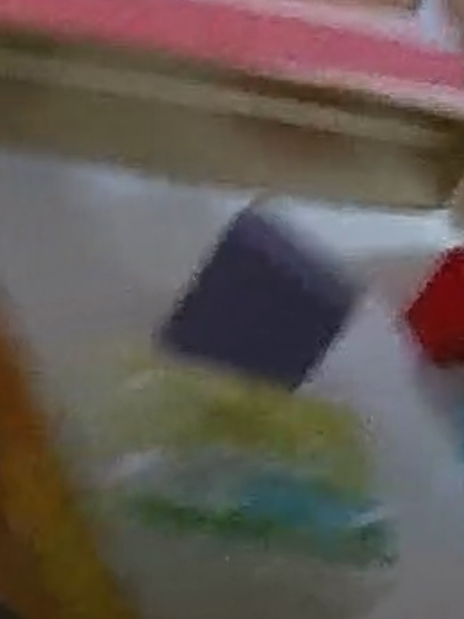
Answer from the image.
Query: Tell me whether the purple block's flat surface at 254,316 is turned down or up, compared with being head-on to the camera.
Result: down
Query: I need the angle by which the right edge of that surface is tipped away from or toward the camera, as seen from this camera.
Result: 14° toward
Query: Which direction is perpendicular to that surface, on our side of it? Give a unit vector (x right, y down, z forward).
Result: [-0.24, 0.37, -0.90]
